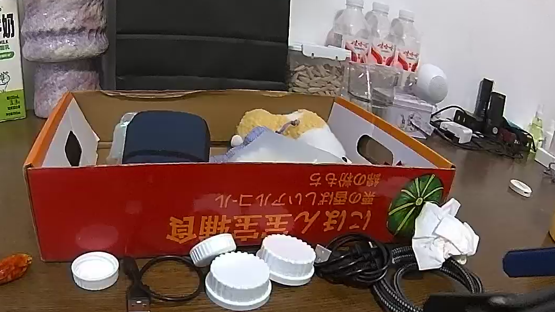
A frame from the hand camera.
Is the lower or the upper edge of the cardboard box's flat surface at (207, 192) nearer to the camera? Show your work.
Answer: Normal (right, down, forward): [0.34, 0.40, -0.85]
Result: The upper edge
